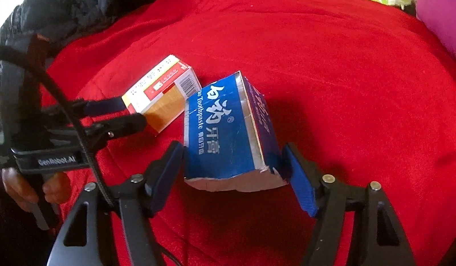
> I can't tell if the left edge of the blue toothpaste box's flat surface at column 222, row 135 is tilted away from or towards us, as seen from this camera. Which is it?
away
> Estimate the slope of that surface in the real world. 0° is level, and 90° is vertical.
10°
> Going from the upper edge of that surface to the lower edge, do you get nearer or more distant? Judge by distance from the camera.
nearer
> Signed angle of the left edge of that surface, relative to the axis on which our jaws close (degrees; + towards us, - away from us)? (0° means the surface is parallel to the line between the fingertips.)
-24
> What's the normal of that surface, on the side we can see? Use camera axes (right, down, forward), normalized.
[-0.41, -0.43, -0.80]
